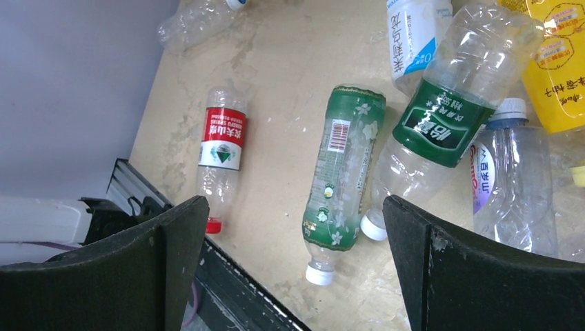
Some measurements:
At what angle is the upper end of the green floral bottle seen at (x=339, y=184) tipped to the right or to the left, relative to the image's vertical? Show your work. Ends: upper (x=359, y=86); lower (x=318, y=284)
Result: 12° right.
